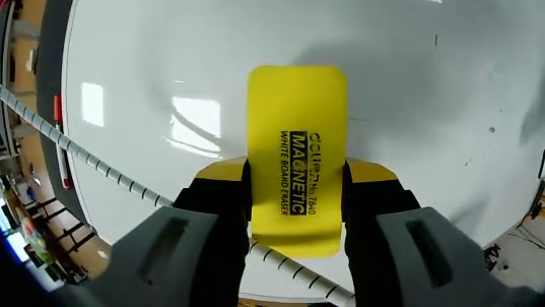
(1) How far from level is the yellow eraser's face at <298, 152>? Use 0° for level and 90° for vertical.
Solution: 10°
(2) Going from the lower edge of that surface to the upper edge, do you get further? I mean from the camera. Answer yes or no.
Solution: no
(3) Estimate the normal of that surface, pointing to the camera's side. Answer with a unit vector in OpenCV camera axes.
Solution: x=-0.09, y=0.17, z=-0.98
